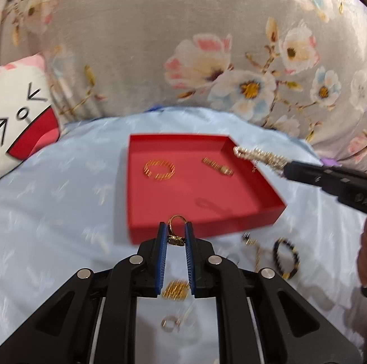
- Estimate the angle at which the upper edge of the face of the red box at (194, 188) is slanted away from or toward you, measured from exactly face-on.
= Away by 47°
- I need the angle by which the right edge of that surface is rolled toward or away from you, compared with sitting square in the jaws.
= Away by 5°
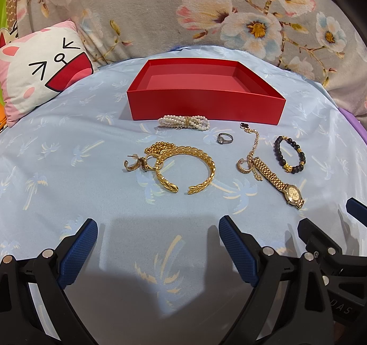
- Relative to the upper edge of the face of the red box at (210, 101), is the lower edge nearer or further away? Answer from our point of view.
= Further away
